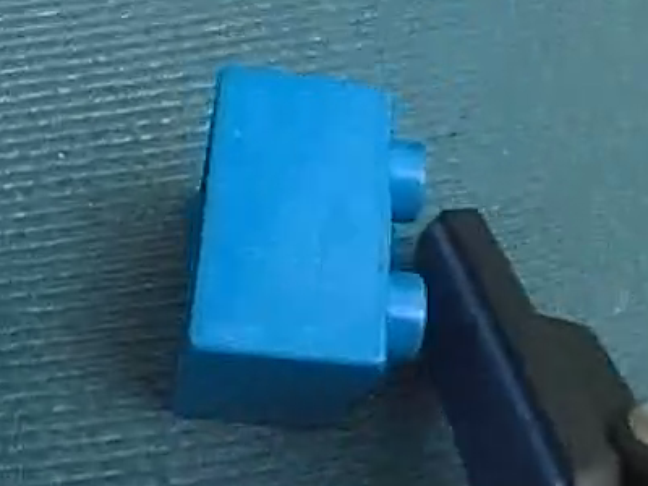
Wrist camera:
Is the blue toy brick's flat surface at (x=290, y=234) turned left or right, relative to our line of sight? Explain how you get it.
Normal (right, down, forward): [0.19, -0.34, -0.92]
Result: right
